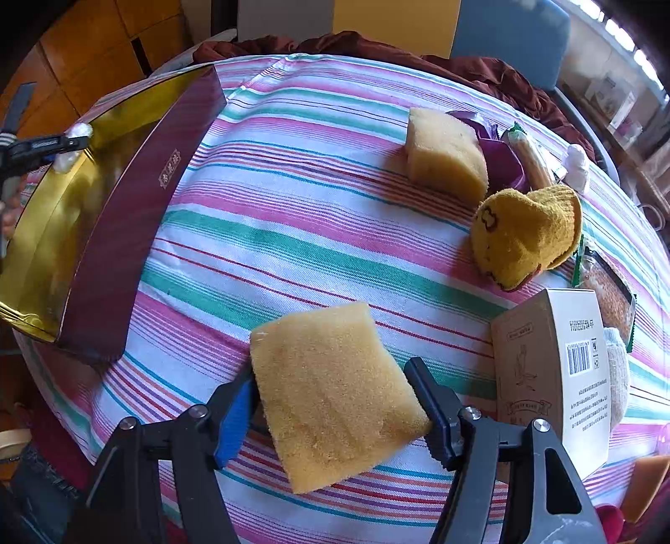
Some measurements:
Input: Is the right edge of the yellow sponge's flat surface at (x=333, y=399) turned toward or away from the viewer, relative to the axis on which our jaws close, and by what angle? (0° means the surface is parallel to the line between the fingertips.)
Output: 9° toward the viewer
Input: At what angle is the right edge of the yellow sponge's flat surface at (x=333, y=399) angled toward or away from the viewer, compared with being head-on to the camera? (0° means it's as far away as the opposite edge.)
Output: 9° toward the viewer
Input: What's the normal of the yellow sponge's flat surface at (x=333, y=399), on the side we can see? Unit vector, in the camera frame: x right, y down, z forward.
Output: x=-0.14, y=-0.48, z=-0.87
